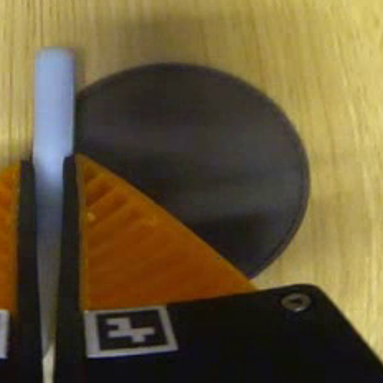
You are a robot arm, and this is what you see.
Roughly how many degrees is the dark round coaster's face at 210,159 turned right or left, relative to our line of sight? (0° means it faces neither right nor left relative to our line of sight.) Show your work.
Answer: Normal (right, down, forward): x=0.19, y=-0.04, z=-0.98
Result: right by 13°
